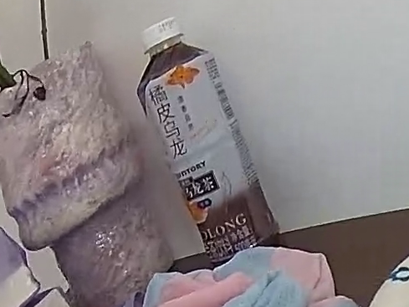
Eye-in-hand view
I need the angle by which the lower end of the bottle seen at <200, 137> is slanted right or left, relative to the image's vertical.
Right by 22°

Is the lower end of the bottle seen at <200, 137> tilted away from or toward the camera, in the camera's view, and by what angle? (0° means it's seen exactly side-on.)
Away from the camera by 5°

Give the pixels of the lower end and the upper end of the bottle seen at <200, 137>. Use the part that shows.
<250, 251> and <157, 23>

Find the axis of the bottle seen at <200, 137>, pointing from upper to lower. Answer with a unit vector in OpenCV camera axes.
[0.43, 0.90, 0.11]

